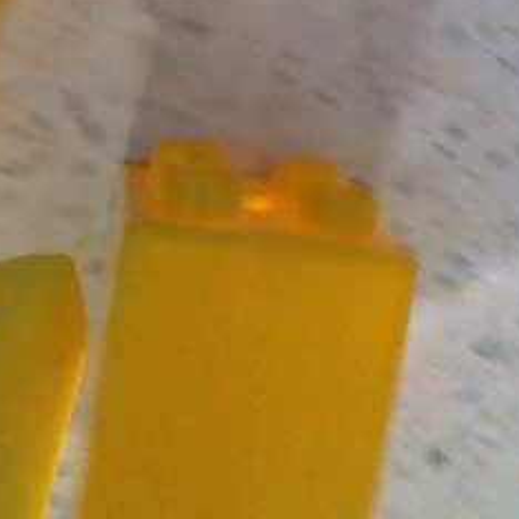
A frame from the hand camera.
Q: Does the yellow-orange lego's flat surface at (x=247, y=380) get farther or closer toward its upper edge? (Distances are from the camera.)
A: Closer.
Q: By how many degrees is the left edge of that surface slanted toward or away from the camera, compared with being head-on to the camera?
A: Toward by 7 degrees.
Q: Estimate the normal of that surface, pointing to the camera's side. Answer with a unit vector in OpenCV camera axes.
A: [0.12, 0.30, -0.94]
